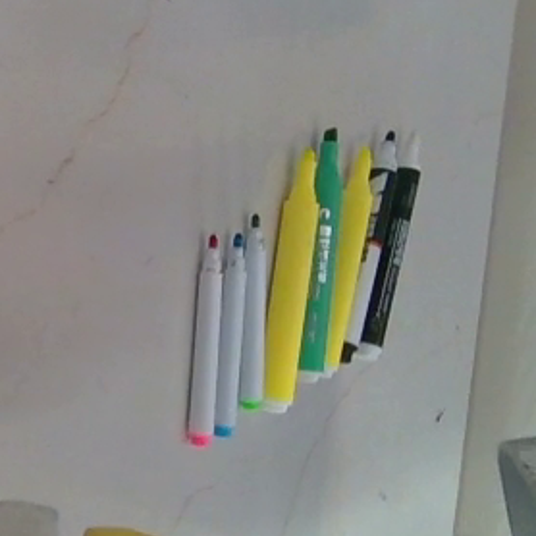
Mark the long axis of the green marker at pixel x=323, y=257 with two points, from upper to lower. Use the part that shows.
x=334, y=130 and x=312, y=382
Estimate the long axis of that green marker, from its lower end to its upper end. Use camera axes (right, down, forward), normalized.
(0.08, -1.00, 0.06)
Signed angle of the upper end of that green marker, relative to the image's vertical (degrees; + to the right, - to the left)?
5
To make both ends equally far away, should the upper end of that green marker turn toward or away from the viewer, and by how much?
turn it 5 deg toward the viewer
